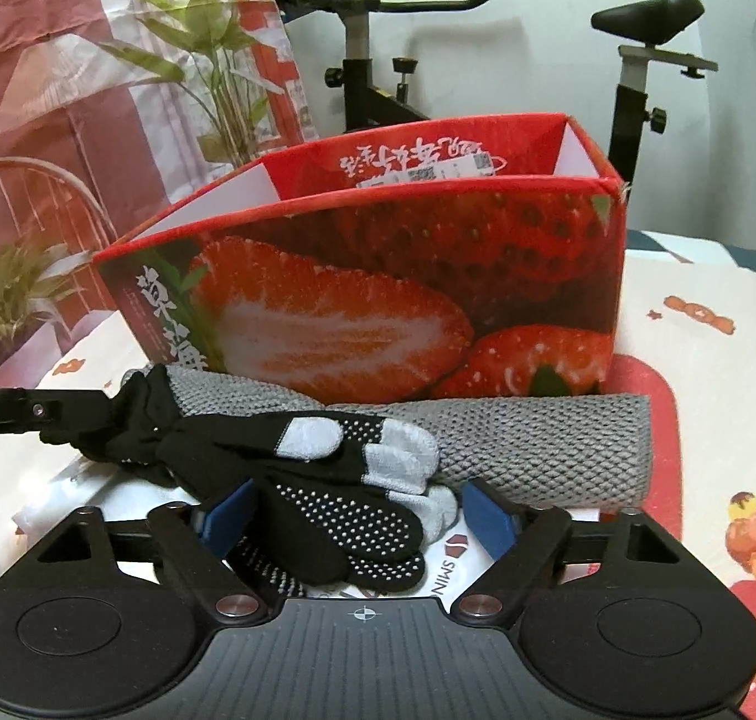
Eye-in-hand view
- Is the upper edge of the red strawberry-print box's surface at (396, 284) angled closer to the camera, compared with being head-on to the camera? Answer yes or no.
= yes
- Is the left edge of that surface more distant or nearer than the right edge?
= more distant
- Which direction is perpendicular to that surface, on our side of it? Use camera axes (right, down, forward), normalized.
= x=-0.35, y=0.63, z=-0.70
